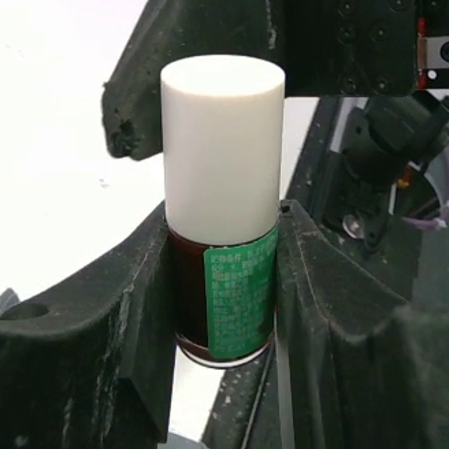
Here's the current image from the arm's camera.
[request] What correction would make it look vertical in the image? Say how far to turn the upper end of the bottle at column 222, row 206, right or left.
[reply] Turn it 1° right.
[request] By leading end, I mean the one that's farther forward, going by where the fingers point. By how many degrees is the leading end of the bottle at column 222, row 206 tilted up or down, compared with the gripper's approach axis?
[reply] 65° up.
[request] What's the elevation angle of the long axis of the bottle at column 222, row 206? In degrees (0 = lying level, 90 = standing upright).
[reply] 60°.
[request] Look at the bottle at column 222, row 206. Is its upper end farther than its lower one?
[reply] No.
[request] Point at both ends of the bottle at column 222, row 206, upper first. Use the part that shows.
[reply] column 219, row 55 and column 225, row 367
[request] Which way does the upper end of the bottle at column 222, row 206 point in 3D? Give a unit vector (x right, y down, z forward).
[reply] [-0.02, -0.83, -0.55]
